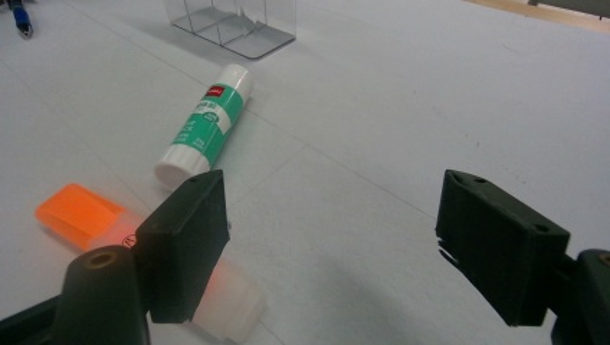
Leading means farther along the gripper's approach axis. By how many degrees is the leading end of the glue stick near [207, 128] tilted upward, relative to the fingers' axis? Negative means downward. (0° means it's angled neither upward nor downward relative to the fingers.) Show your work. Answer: Ends: upper [246, 70]; lower [168, 187]
Axis, lower to upper (right, down, forward): (0.22, -0.72, 0.66)
Fingers: (-0.01, -0.31, 0.95)
Result: 30
